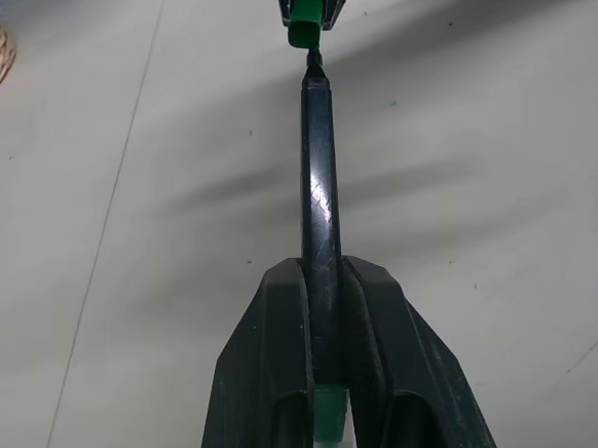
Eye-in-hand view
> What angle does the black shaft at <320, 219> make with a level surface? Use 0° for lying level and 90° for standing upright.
7°
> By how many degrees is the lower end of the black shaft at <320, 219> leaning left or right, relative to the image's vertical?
right by 3°
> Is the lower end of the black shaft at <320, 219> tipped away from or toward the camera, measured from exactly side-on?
toward the camera
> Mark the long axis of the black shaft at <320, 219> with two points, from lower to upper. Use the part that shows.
<327, 383> and <313, 50>
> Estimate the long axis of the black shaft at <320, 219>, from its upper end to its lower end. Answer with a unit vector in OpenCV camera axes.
(0.02, 0.90, -0.44)
